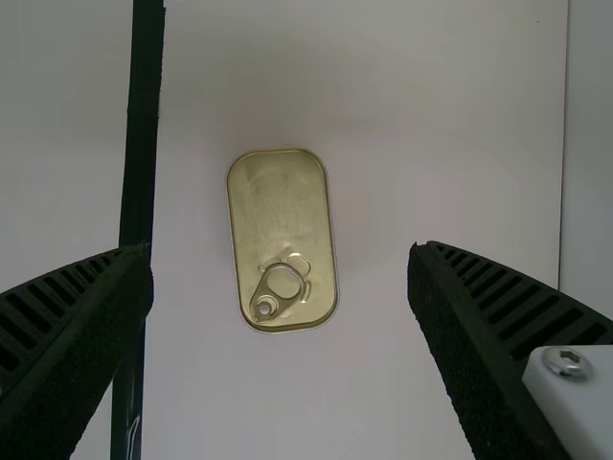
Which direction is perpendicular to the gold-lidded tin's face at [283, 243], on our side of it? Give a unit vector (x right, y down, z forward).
(0.13, 0.02, -0.99)
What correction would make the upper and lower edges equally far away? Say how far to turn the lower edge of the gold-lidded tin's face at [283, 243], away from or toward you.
Turn it 3 deg toward me.
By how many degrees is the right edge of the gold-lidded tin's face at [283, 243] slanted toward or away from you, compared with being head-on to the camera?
4 deg away.
